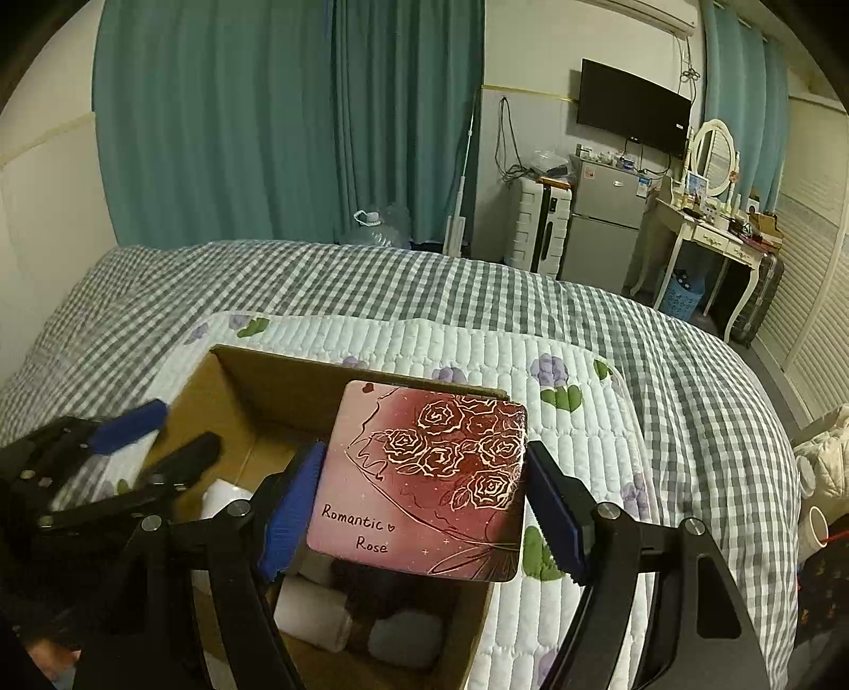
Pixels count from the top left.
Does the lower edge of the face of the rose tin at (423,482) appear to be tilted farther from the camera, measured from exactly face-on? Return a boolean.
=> False
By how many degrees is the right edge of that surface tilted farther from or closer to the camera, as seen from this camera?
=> Closer by 2°
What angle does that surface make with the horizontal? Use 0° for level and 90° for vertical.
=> 8°
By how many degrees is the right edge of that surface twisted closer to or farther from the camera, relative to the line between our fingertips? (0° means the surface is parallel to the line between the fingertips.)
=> Closer by 2°
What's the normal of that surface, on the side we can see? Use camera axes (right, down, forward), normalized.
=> x=-0.03, y=-0.61, z=-0.79
